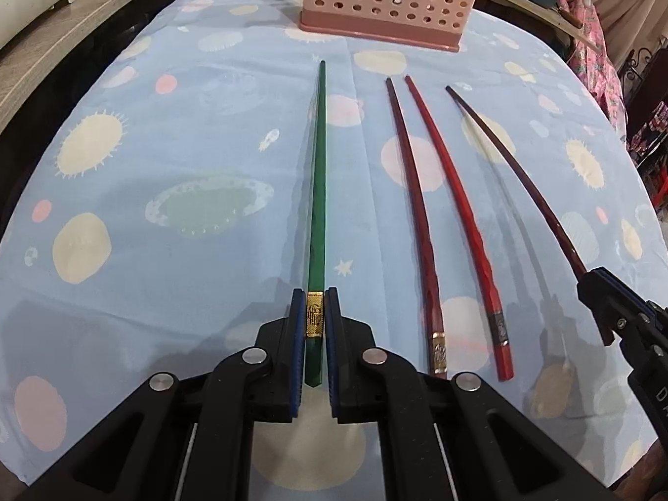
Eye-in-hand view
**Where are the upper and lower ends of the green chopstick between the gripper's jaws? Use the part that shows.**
(322, 60) and (313, 386)

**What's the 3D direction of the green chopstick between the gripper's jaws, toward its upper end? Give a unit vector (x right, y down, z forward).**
[0.00, -0.88, 0.48]

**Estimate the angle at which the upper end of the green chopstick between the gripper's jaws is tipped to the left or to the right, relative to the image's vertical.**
Right by 2°

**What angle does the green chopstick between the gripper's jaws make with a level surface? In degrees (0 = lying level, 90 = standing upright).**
5°

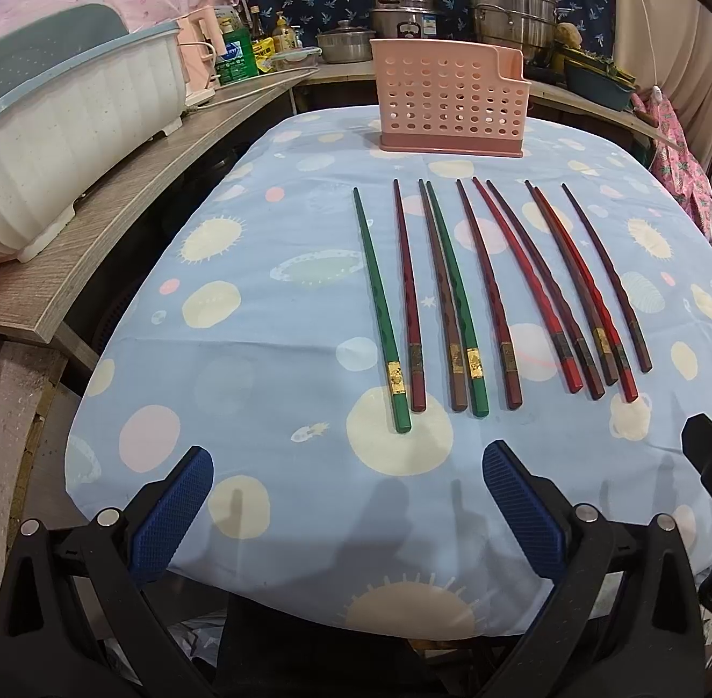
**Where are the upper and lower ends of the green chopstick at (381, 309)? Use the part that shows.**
(354, 188) and (404, 433)

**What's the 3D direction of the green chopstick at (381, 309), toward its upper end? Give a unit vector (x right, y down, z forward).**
[-0.10, -0.81, 0.57]

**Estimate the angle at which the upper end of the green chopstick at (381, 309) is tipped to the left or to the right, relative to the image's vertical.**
Left by 12°

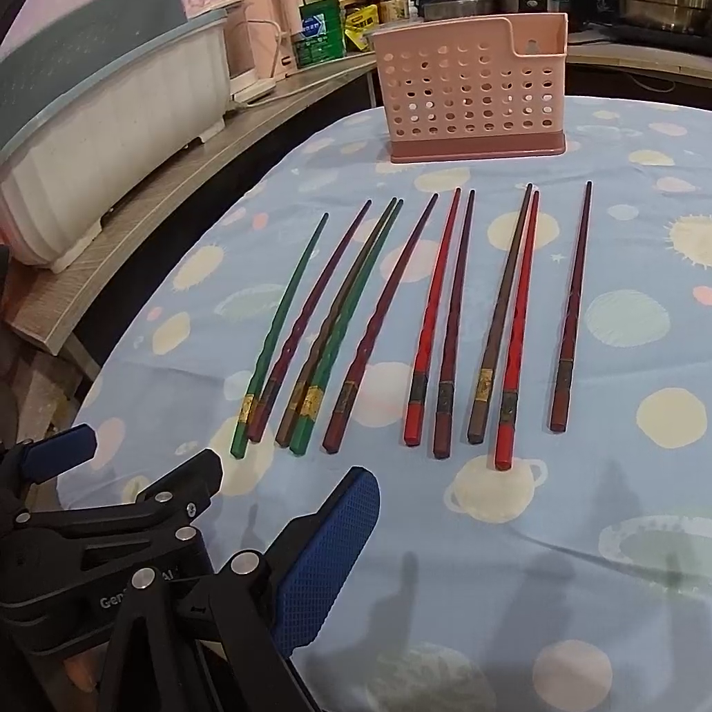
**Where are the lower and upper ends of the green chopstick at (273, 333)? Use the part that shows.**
(234, 457) and (327, 213)

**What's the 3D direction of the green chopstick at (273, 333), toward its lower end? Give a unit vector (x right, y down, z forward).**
[-0.16, 0.75, -0.64]

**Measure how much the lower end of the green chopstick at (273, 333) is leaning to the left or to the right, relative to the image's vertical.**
Left by 21°

